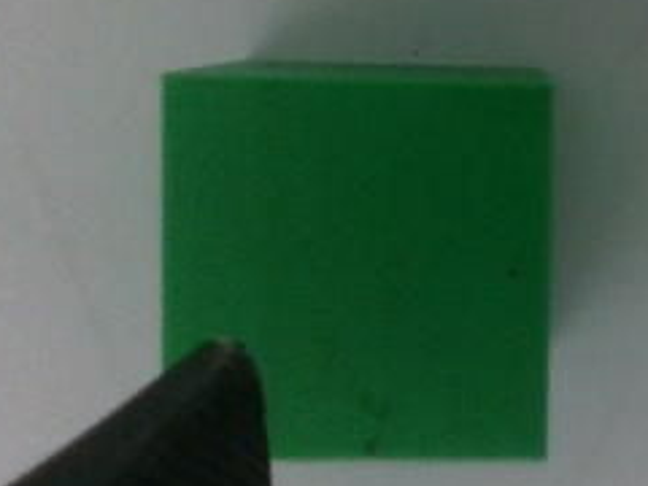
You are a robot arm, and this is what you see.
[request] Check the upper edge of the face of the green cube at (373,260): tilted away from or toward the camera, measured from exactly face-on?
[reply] toward
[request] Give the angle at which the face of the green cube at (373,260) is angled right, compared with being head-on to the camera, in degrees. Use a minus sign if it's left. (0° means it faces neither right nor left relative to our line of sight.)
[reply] -3
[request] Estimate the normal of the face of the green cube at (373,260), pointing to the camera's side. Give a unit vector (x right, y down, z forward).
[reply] [-0.09, 0.13, -0.99]
